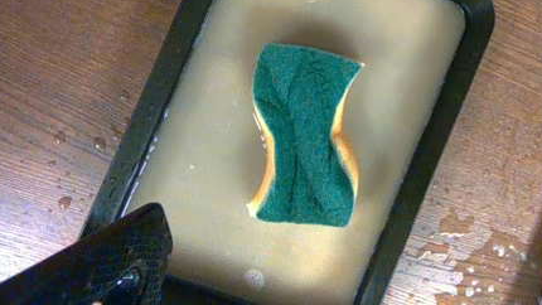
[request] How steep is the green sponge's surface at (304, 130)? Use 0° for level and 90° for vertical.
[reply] 3 degrees
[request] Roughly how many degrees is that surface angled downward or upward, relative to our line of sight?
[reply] 9 degrees down
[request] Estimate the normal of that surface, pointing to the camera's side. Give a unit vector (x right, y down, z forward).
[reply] (-0.14, 0.20, -0.97)
